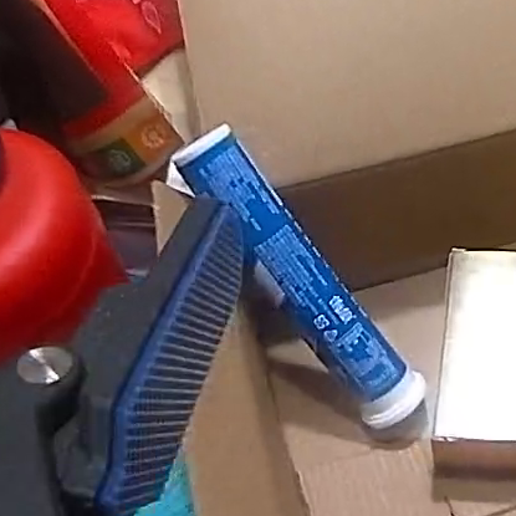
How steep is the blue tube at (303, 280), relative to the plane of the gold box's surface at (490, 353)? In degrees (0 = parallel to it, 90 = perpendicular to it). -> 49 deg
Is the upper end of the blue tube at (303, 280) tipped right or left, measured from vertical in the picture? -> left
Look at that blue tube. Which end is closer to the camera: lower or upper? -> upper
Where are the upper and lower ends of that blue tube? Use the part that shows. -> (206, 132) and (406, 422)
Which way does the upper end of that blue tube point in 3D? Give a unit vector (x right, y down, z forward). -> [-0.54, -0.82, -0.19]
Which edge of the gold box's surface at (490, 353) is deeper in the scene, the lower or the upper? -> upper
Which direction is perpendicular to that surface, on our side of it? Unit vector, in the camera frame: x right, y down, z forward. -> [-0.19, -0.61, -0.77]
